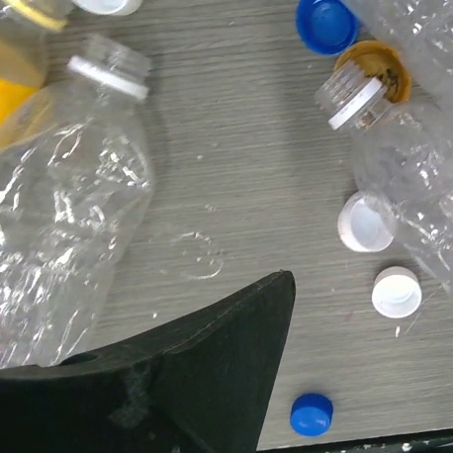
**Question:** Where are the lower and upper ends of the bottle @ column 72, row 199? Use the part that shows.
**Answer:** column 35, row 367 and column 107, row 38

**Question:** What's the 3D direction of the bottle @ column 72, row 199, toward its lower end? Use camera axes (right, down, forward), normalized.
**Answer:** (-0.27, 0.89, 0.37)

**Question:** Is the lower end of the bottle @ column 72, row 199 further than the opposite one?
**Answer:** Yes

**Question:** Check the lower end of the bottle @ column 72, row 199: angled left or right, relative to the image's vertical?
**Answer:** Left

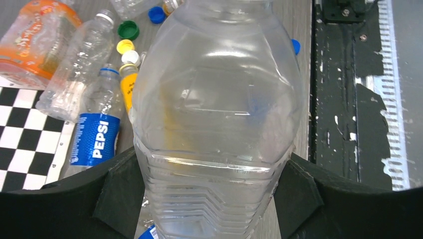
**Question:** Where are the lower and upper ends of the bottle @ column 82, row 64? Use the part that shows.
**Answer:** column 52, row 117 and column 111, row 12

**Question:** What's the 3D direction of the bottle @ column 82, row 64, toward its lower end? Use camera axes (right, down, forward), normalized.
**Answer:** (-0.26, 0.91, -0.33)

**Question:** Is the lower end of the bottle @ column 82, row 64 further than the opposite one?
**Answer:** No

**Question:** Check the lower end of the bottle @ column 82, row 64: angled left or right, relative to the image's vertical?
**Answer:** Left

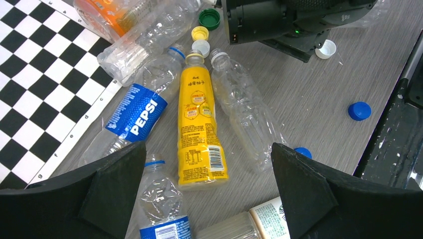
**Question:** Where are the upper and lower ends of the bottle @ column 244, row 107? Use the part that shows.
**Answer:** column 216, row 48 and column 273, row 167

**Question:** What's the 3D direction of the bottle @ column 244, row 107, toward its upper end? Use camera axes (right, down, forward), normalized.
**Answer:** (-0.34, -0.85, 0.40)

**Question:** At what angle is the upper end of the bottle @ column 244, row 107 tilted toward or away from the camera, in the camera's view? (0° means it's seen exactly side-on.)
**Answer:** Away by 25°

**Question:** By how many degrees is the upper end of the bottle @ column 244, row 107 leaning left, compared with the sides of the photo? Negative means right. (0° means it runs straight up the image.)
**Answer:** 26

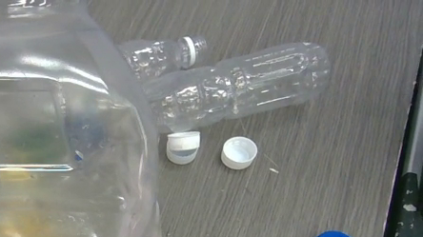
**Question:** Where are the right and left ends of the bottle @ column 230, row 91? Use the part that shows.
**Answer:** column 330, row 66 and column 148, row 112

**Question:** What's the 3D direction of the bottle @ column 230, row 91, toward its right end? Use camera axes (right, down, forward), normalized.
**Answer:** (0.93, -0.19, 0.30)

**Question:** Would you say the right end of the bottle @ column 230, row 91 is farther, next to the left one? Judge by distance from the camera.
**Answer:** Yes

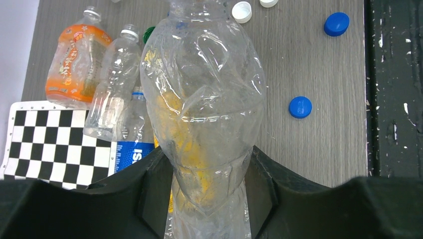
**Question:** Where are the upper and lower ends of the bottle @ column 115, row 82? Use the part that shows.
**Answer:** column 133, row 25 and column 96, row 138

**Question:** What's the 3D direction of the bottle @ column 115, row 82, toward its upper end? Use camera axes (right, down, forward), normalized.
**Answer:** (0.23, -0.96, 0.16)

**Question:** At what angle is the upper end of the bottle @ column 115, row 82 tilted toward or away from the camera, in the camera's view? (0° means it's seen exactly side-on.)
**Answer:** Away by 12°

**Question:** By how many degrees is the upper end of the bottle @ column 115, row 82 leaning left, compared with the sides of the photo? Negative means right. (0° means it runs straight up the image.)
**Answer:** -18

